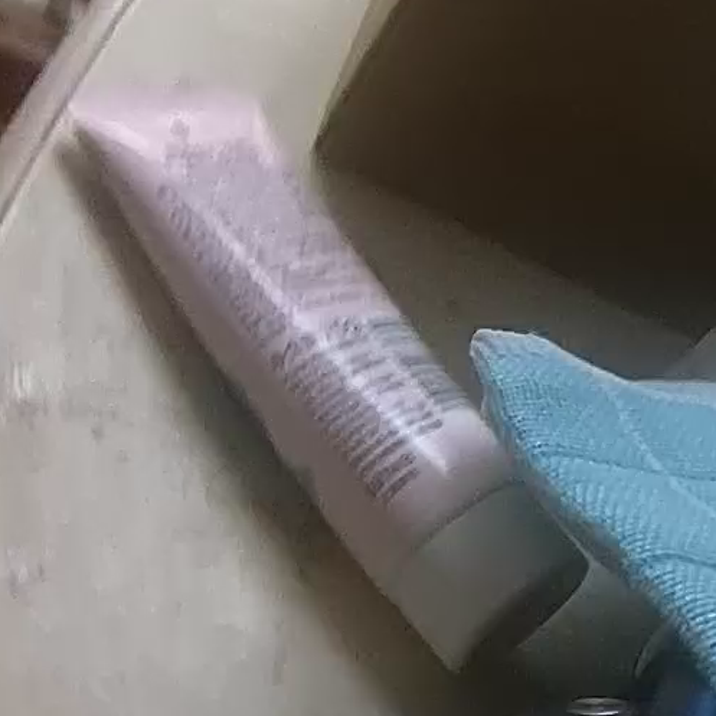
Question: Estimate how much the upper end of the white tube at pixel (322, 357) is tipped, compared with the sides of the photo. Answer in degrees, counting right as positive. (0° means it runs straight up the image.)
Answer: -34

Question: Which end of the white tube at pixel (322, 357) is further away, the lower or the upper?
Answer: upper

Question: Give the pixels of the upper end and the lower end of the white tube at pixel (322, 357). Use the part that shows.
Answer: (141, 69) and (527, 632)

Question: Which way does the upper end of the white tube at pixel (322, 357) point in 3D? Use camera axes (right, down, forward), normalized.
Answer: (-0.52, -0.70, 0.49)

